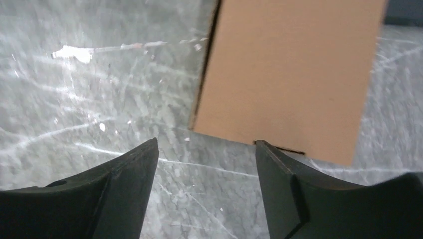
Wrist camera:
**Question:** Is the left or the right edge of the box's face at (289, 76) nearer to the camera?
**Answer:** left

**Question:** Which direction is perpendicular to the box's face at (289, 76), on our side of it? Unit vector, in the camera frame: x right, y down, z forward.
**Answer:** [0.20, 0.02, -0.98]

